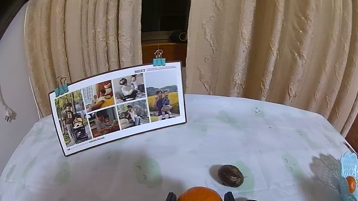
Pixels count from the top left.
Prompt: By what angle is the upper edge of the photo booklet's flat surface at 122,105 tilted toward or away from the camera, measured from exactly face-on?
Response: toward by 5°

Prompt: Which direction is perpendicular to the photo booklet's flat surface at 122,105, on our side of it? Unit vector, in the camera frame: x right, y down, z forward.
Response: (0.33, 0.08, -0.94)

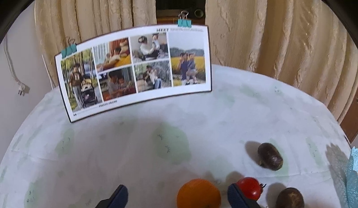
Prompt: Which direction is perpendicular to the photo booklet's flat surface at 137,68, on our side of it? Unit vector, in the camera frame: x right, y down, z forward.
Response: (0.29, 0.26, -0.92)

